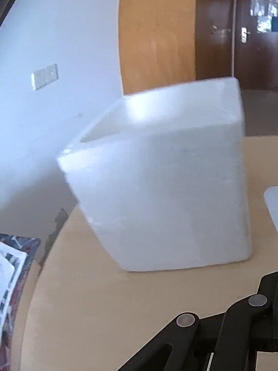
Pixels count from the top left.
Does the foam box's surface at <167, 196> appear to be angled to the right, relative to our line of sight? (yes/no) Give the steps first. Normal (right, down, forward): x=-0.27, y=0.59, z=-0.77
Result: no
